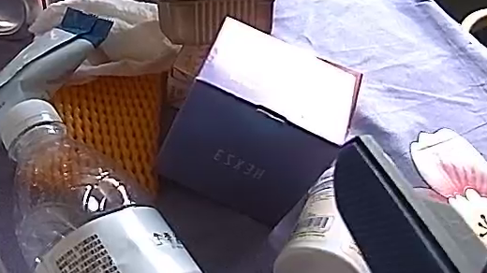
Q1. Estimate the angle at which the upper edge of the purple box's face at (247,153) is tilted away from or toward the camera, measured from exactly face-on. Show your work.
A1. Normal (right, down, forward): [-0.25, 0.67, -0.70]
Result: Toward by 45°

